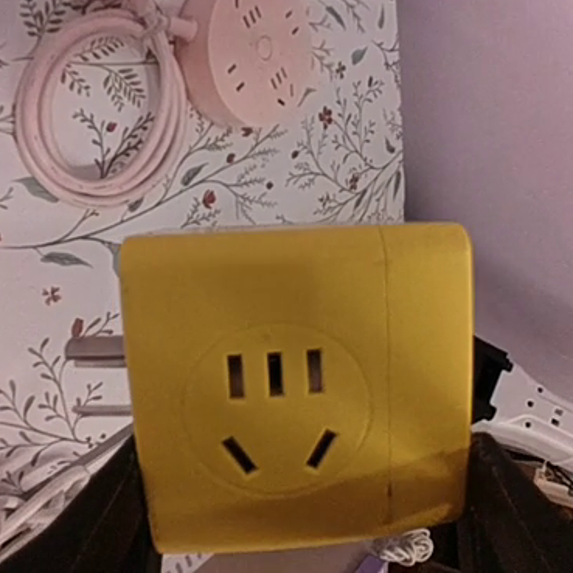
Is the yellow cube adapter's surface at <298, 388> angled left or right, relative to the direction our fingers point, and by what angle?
9° right.
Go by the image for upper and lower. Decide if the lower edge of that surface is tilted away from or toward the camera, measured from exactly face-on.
Away from the camera.
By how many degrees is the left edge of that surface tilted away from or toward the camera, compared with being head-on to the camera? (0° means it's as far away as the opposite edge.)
7° toward the camera.
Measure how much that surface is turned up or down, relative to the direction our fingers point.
28° up.
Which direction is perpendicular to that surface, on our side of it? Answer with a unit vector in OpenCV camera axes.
(0.09, 0.13, -0.99)
